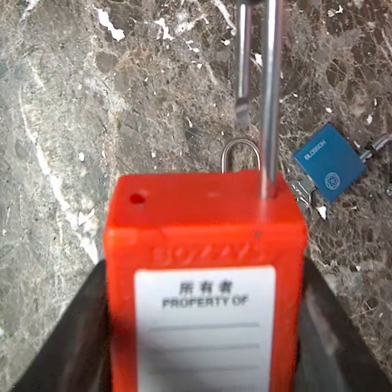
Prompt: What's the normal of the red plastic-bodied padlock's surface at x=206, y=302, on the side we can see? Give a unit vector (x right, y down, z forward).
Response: x=0.05, y=0.52, z=-0.85

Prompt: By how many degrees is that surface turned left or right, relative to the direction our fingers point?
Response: Right by 3 degrees.

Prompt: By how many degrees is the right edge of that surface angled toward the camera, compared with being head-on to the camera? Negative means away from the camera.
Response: -6

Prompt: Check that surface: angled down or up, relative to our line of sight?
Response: Down.

